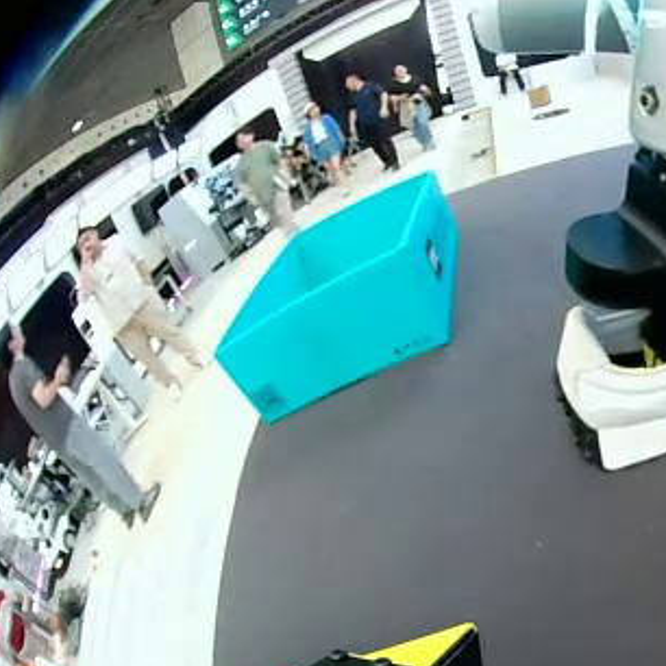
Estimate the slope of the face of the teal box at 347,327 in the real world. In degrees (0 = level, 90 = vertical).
88°

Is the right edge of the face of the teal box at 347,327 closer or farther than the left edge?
closer

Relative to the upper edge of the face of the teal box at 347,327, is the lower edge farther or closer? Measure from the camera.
farther

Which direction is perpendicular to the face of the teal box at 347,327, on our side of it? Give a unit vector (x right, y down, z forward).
[-0.18, 0.57, -0.80]

